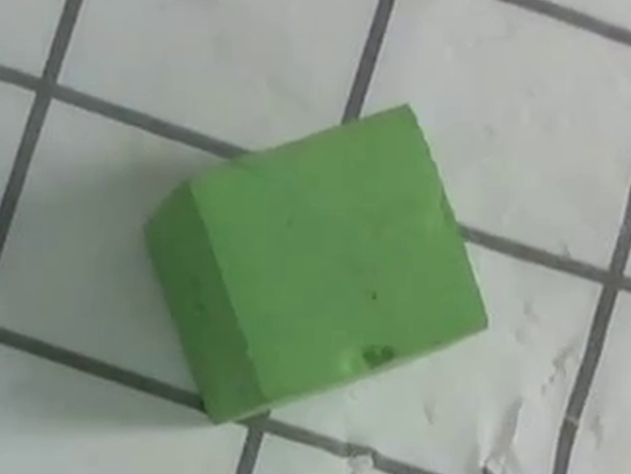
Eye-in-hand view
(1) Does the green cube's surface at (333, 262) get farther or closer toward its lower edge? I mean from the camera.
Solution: Closer
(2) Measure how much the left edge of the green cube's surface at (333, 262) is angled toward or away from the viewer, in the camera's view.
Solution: Toward by 17°
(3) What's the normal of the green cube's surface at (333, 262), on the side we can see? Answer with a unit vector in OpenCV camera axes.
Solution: (0.27, -0.21, -0.94)
